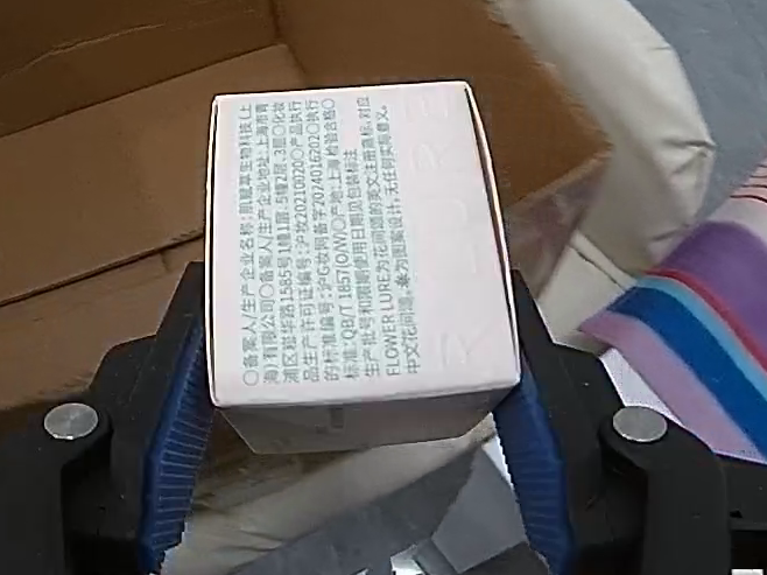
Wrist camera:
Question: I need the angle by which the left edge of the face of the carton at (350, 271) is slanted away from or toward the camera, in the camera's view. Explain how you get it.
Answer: Normal (right, down, forward): (0.05, -0.33, -0.94)
Result: 1 deg toward

